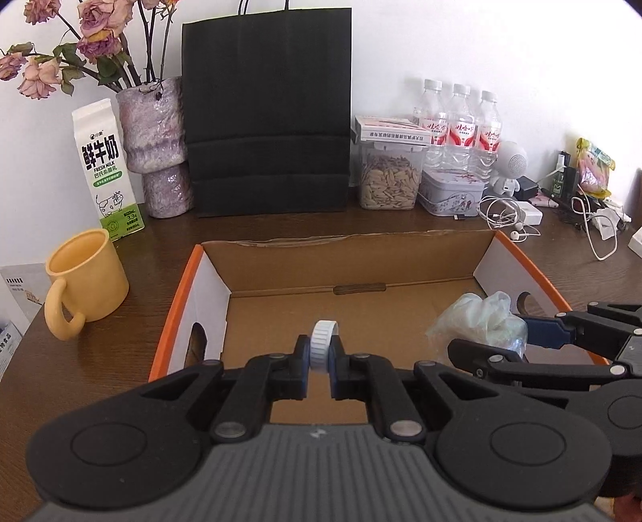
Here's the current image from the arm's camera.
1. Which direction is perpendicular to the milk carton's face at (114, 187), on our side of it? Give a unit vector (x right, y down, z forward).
x=0.65, y=0.43, z=-0.62
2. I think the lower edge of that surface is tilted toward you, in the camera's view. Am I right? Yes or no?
no
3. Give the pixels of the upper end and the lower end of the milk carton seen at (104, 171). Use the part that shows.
(91, 103) and (124, 237)
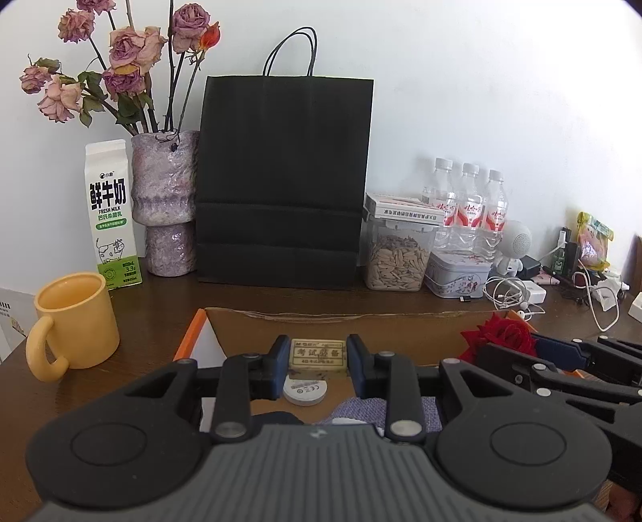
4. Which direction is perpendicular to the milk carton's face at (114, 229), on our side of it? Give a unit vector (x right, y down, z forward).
x=0.65, y=0.30, z=-0.70
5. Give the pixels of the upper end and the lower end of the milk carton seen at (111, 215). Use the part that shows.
(109, 140) and (120, 288)
